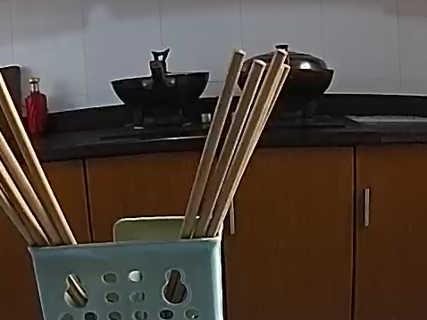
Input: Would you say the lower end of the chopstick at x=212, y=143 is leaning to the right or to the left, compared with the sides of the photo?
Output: left
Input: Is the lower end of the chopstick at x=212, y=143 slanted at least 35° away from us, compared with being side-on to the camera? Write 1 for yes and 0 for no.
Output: 0
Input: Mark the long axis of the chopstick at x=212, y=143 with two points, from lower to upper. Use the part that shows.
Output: x=183, y=238 and x=241, y=49
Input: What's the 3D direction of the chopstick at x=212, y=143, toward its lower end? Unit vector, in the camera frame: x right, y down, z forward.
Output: x=-0.26, y=0.86, z=0.44
